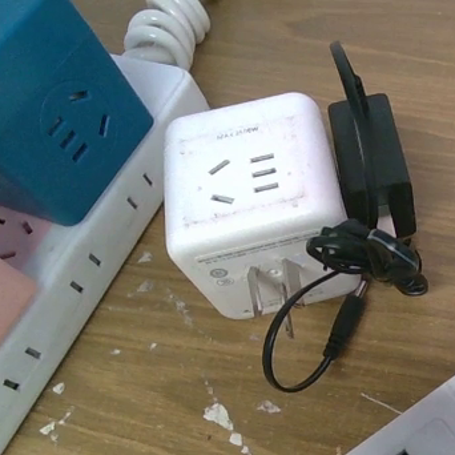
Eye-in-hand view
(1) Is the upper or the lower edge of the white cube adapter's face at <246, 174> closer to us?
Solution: Lower.
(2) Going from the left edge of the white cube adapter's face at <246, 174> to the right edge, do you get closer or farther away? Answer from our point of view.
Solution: Closer.
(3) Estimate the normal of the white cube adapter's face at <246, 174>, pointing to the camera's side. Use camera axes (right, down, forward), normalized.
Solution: x=-0.34, y=-0.55, z=-0.76
